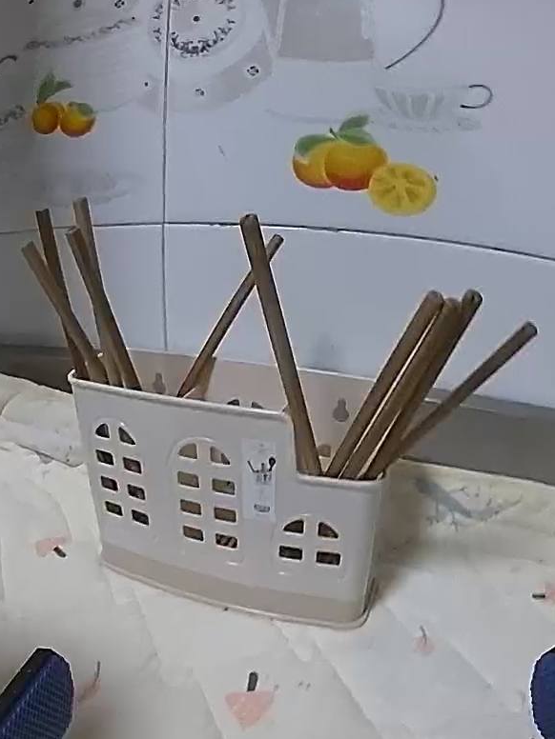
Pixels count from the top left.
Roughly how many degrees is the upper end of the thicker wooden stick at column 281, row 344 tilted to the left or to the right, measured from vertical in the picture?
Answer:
Left by 15°
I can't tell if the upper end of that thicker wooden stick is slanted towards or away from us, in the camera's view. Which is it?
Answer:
Towards
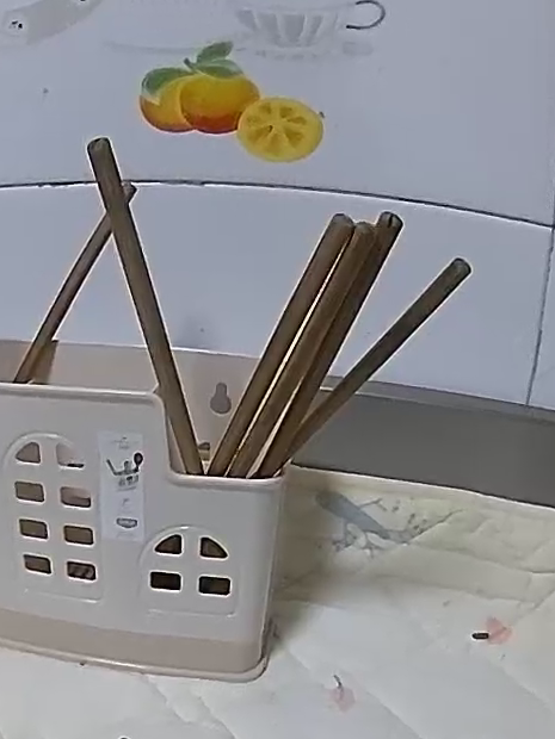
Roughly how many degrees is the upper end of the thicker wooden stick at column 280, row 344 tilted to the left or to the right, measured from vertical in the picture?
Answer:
Right by 27°
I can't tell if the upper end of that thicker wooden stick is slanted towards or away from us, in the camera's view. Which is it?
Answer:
Towards
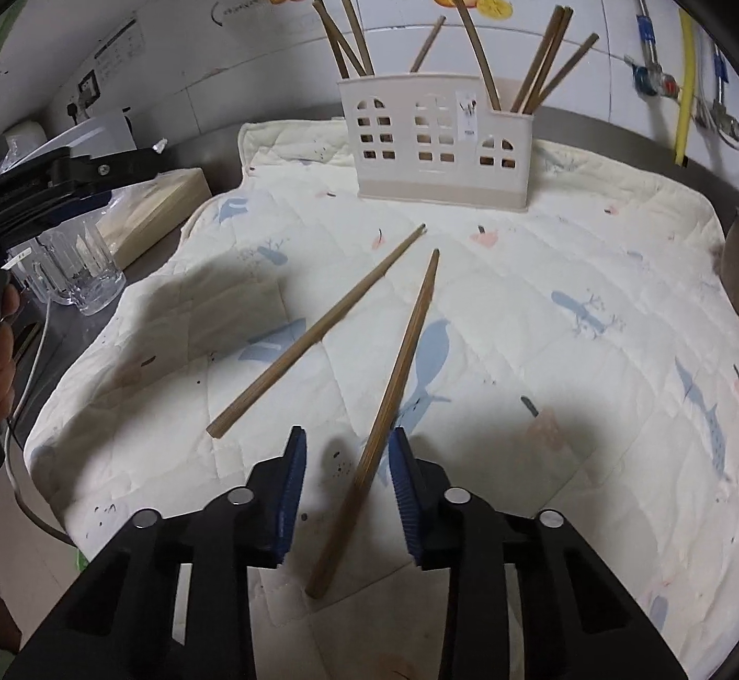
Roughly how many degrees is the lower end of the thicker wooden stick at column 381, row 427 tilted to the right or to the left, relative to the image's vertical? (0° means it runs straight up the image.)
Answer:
Left by 20°
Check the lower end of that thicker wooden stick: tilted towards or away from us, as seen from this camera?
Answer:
Towards
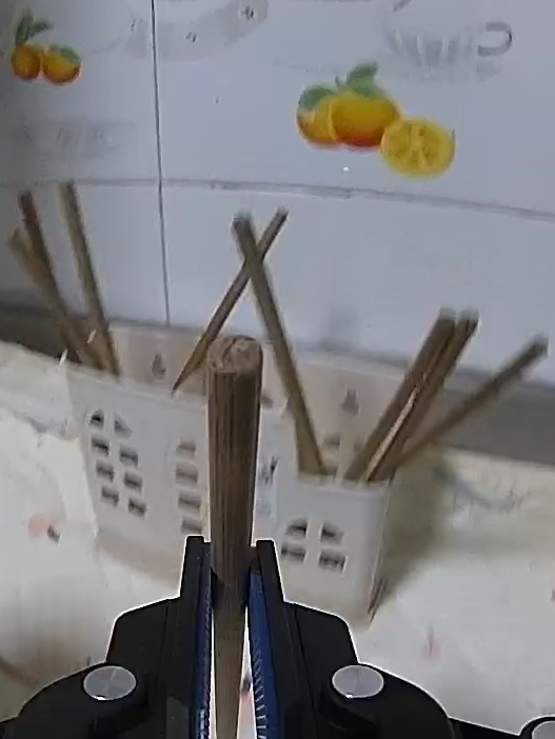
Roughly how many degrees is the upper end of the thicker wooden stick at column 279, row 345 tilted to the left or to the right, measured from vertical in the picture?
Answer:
Left by 17°
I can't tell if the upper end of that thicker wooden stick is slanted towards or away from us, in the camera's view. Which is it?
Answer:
Towards
